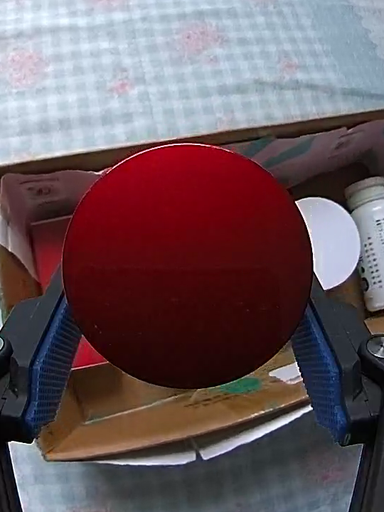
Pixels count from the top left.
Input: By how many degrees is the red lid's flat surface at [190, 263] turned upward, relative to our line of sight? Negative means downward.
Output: 0
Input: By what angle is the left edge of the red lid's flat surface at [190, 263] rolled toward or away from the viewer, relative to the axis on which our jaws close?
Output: 1° toward the viewer.
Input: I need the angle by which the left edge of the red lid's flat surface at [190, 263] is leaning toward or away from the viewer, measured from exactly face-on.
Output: 3° toward the viewer.
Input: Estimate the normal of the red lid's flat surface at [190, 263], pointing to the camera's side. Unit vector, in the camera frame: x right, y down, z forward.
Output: (0.05, -0.02, -1.00)
